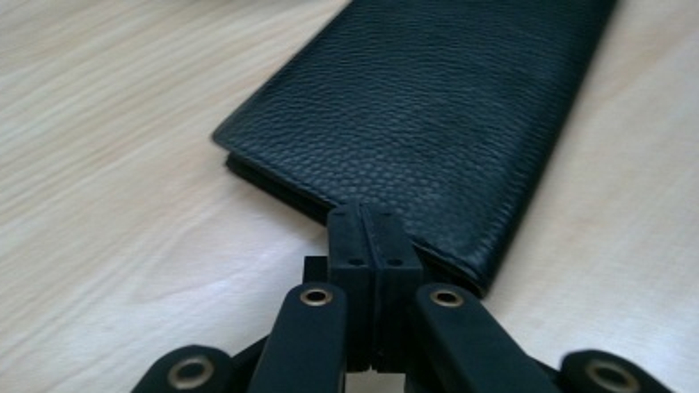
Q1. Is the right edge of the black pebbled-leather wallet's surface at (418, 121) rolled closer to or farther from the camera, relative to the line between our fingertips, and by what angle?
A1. 1° closer

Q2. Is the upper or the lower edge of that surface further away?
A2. upper

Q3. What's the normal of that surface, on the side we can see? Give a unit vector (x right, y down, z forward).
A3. [0.04, -0.54, -0.84]

